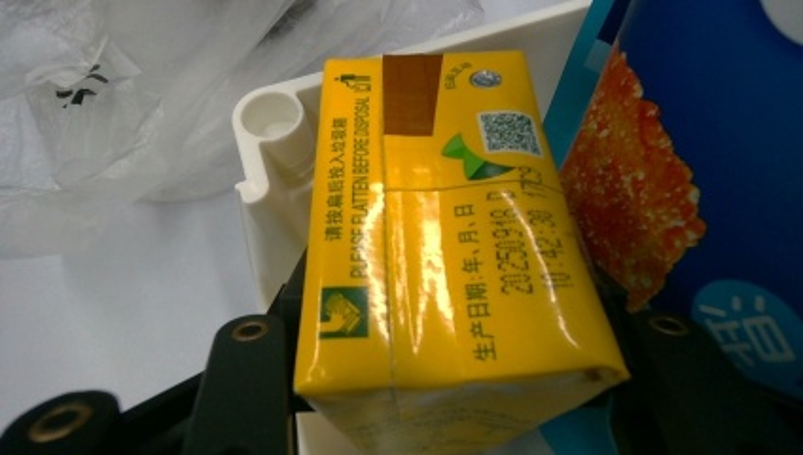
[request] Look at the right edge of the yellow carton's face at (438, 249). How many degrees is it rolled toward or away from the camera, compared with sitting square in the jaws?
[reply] toward the camera by 4 degrees
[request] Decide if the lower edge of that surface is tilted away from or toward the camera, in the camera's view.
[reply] toward the camera
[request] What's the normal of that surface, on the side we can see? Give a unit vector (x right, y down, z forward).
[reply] (-0.05, -0.48, -0.87)
